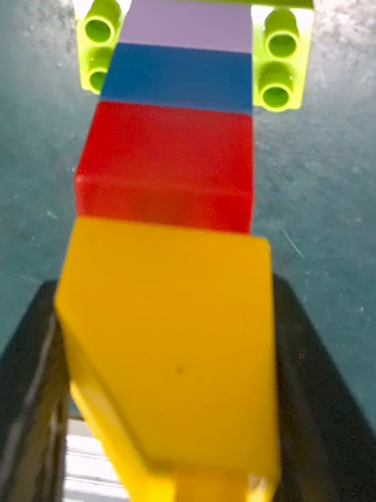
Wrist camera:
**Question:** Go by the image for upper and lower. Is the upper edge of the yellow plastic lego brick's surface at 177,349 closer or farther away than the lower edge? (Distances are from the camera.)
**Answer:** Farther away.

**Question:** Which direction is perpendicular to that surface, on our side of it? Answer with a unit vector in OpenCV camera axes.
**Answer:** [0.00, -0.42, -0.91]

